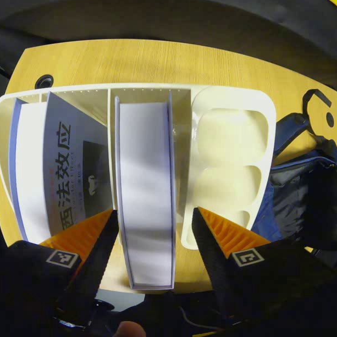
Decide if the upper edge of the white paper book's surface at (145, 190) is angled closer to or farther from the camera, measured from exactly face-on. closer to the camera
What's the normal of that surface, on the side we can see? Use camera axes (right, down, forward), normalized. [0.11, 0.09, -0.99]
